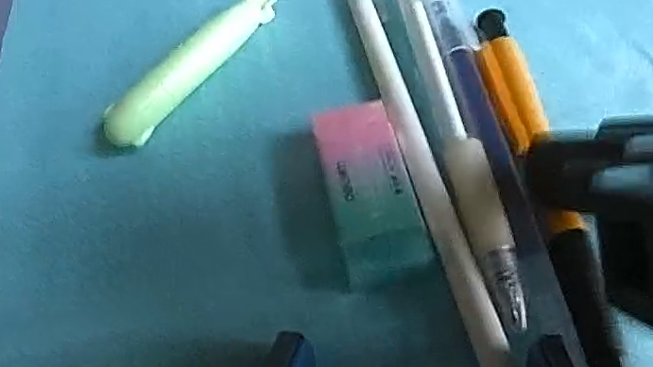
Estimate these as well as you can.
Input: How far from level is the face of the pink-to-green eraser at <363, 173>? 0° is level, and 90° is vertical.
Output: 3°.
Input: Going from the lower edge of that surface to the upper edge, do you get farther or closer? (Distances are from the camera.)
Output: Farther.
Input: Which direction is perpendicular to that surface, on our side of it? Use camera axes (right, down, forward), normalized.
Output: [-0.10, -0.56, -0.83]
